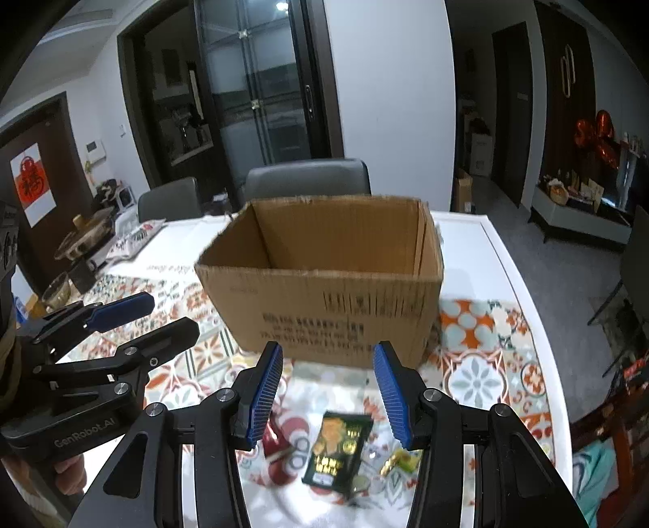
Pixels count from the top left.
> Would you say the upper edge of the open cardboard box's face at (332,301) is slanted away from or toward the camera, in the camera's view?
toward
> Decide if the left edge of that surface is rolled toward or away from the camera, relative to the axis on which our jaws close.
away
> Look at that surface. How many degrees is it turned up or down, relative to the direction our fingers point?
down by 29°
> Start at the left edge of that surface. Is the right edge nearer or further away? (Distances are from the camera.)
nearer
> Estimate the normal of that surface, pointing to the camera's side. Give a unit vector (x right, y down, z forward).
(-0.23, 0.63, -0.74)
